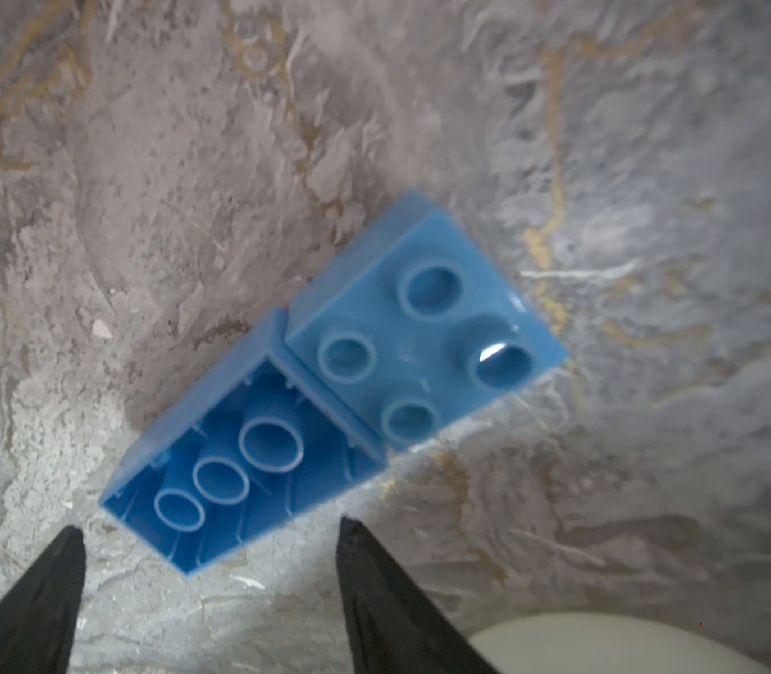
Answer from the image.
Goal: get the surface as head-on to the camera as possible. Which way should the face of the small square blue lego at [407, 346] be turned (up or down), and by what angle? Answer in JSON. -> {"turn": "up", "degrees": 26}
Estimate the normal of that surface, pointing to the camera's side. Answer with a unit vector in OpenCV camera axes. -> [0.08, 0.42, -0.90]
